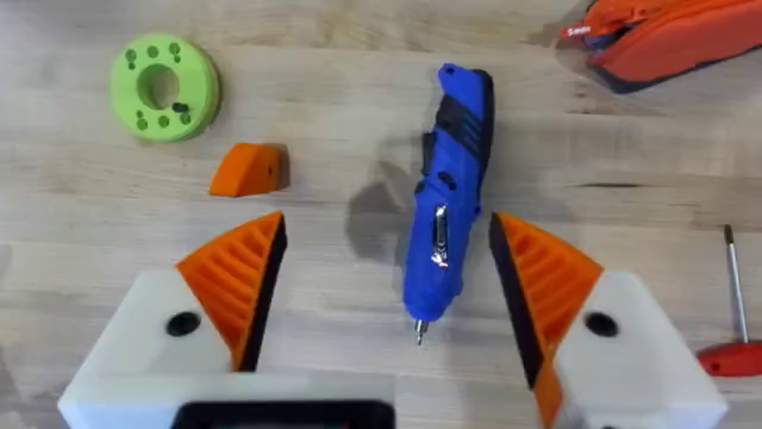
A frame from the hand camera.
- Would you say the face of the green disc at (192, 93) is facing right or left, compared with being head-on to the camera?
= left
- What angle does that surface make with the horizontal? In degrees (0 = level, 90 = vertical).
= 1°
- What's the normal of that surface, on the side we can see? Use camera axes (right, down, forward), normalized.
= (-0.09, 0.10, -0.99)
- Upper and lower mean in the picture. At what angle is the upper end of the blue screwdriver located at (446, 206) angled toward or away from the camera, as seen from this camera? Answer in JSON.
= {"direction": "toward", "degrees": 1}
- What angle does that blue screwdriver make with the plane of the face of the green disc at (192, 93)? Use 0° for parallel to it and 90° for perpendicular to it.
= 3°
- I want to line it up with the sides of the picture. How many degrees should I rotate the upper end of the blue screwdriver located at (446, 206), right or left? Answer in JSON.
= {"turn": "left", "degrees": 11}
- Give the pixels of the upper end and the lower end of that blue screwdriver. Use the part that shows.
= (474, 67) and (419, 343)
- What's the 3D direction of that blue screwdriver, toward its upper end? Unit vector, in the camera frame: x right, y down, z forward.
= (0.19, -0.98, -0.06)
